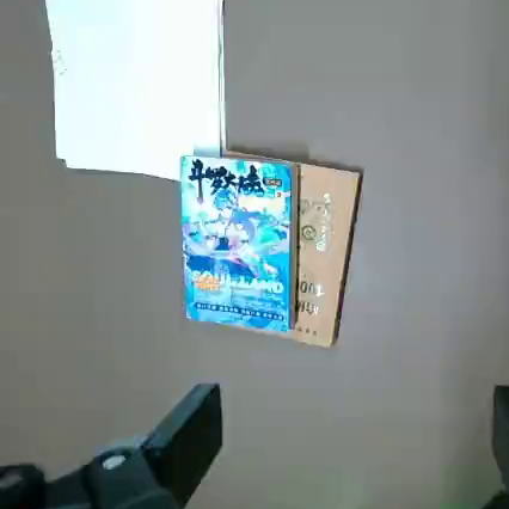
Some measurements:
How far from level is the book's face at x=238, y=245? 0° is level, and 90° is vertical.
5 degrees
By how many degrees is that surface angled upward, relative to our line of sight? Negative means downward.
-16
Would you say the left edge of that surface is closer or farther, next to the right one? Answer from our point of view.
Farther
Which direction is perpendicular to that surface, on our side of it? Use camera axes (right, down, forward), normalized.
(-0.45, 0.26, -0.86)
